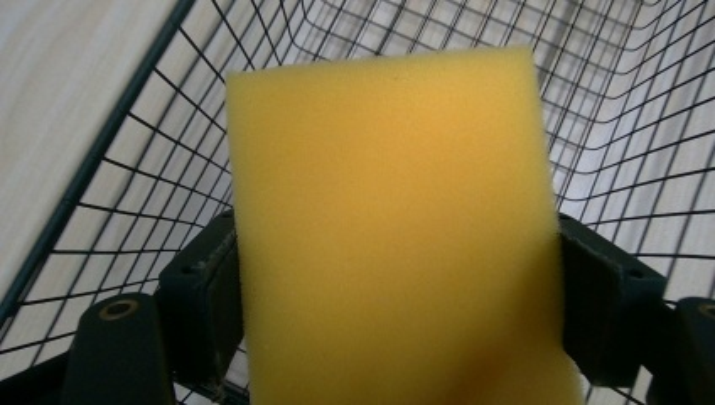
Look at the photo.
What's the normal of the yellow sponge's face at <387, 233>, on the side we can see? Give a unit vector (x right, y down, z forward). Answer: (0.03, -0.03, -1.00)
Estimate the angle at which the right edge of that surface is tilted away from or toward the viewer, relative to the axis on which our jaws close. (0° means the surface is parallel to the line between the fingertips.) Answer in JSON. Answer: {"direction": "away", "degrees": 2}
